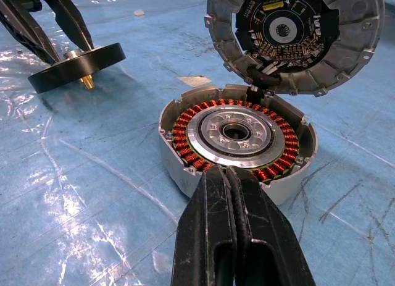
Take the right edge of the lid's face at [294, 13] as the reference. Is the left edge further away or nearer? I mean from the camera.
further away
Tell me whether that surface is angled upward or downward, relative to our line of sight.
downward
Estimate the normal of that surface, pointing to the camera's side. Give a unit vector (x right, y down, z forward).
x=-0.54, y=0.70, z=-0.48
